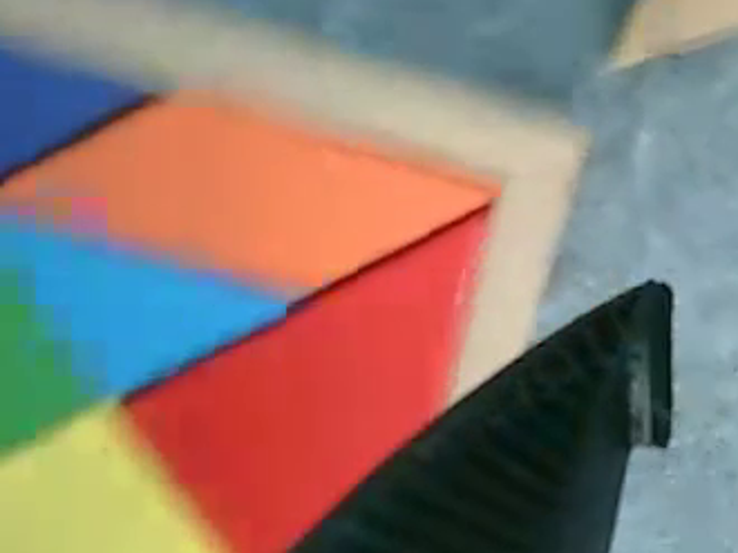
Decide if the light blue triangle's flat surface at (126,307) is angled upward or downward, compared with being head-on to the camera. downward
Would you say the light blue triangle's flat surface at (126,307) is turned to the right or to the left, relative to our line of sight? to the left
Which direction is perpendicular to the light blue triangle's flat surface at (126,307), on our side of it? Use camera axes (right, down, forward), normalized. [-0.30, 0.38, -0.88]
